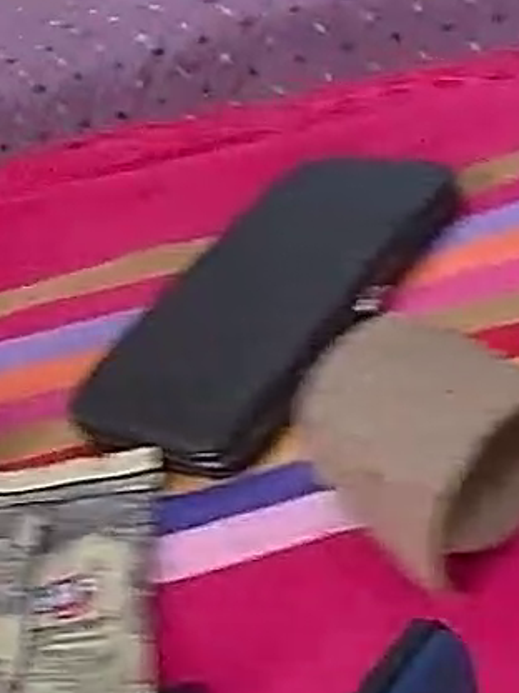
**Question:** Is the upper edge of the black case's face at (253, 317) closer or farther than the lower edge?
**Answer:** Farther

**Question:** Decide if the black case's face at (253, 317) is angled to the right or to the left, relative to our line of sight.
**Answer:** To the left

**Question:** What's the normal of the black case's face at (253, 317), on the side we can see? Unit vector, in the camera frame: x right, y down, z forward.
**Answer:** x=-0.33, y=-0.77, z=-0.55

